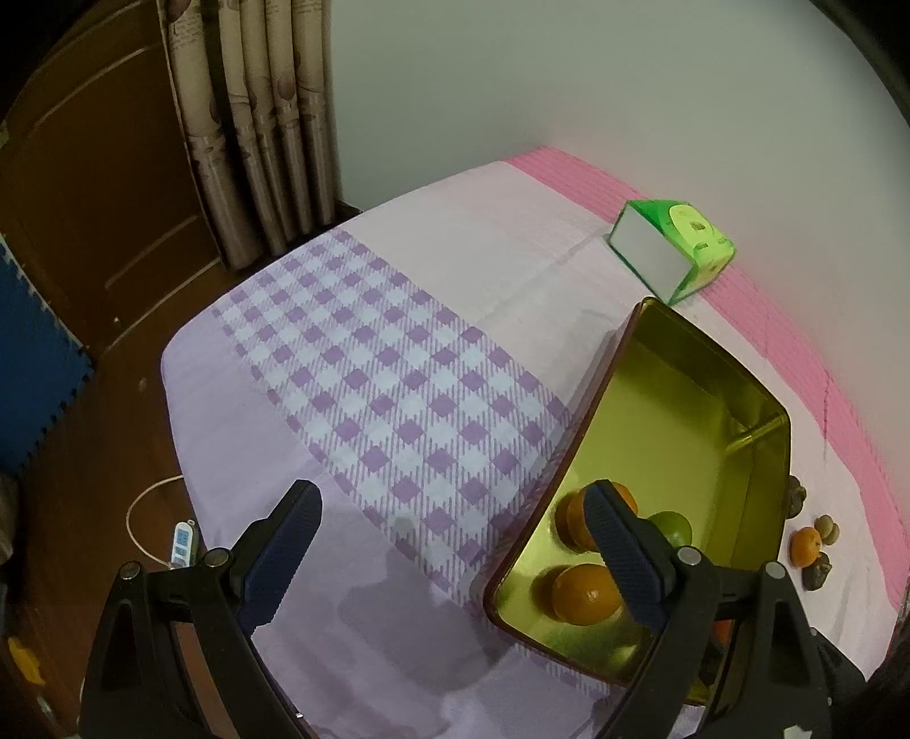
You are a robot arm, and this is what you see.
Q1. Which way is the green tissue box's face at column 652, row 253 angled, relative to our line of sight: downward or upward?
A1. Down

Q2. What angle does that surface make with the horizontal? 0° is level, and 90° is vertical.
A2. 88°

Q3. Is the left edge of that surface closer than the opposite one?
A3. No

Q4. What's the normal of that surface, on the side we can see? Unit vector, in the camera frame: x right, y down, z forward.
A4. x=-0.86, y=0.36, z=-0.37

